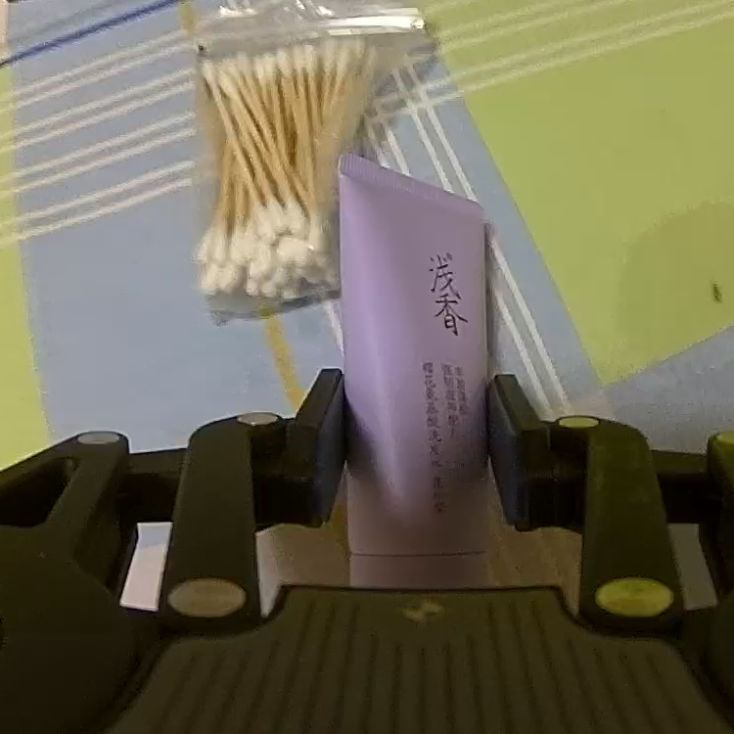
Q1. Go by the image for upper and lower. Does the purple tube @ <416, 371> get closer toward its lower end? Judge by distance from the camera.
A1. yes

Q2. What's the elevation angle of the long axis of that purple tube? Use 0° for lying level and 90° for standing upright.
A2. 1°

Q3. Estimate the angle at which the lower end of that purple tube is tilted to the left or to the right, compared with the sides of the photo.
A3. 3° right

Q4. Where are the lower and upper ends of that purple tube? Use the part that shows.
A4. <427, 588> and <407, 153>

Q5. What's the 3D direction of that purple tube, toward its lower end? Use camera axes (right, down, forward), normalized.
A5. [0.02, 0.97, -0.24]

